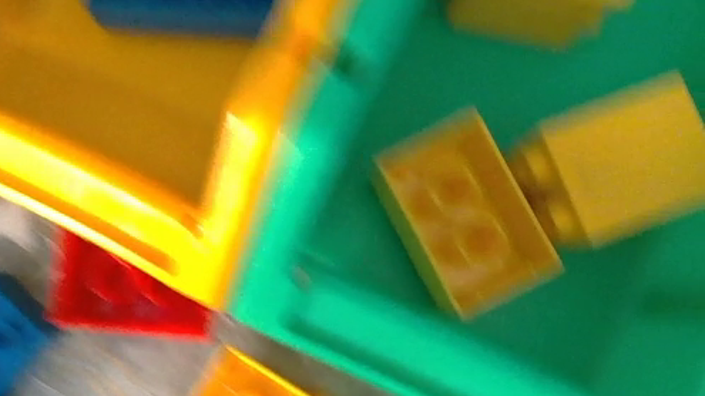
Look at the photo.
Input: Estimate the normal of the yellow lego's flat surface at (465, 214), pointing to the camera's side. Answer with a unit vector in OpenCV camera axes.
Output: [0.09, -0.12, -0.99]
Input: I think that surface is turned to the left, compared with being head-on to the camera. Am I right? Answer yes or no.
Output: no
